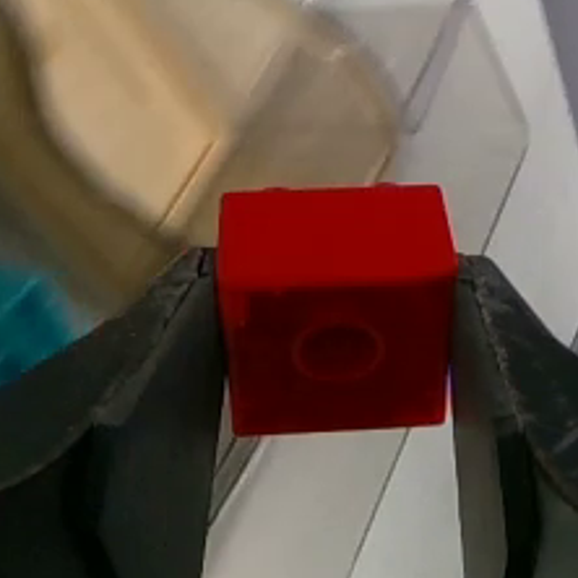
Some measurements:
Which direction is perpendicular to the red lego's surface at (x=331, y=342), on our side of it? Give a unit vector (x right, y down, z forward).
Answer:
[-0.01, 0.66, -0.75]
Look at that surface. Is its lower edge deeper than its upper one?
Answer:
Yes.
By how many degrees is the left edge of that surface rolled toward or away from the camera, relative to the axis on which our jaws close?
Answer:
4 degrees toward.
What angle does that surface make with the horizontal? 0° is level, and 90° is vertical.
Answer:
59 degrees.
